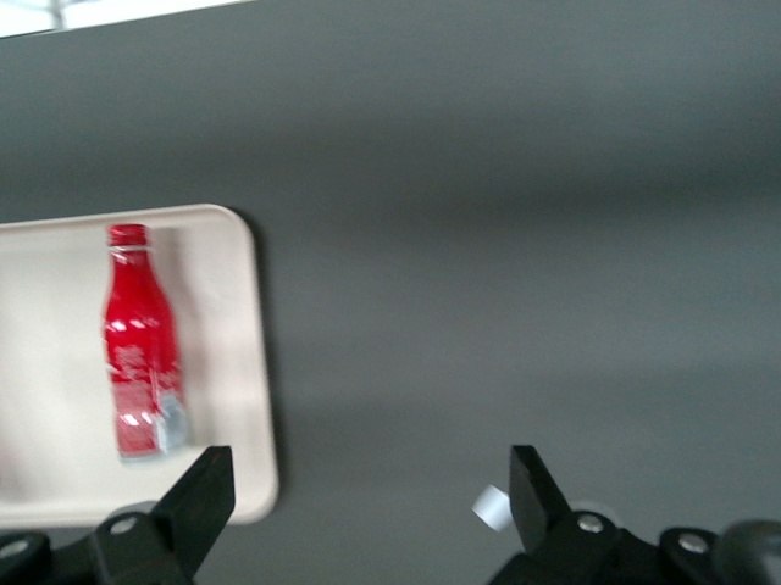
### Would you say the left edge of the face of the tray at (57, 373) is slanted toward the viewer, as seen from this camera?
No.

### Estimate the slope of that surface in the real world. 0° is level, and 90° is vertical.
1°.

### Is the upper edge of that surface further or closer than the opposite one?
Closer.

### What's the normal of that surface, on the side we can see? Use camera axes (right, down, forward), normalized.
[-0.07, 0.08, -0.99]

